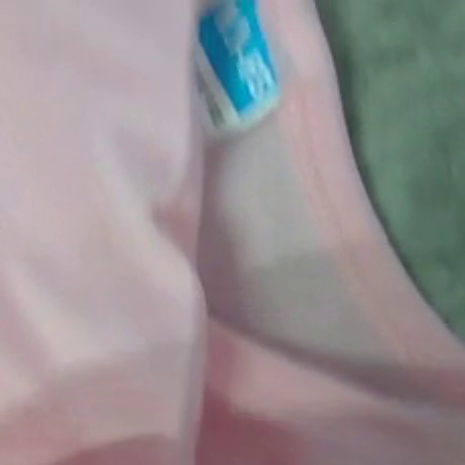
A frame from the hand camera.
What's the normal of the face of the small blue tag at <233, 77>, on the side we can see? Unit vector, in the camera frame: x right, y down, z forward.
(-0.14, 0.22, -0.97)
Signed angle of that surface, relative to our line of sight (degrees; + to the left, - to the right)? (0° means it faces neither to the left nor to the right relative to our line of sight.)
8
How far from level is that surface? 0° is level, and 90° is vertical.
5 degrees.
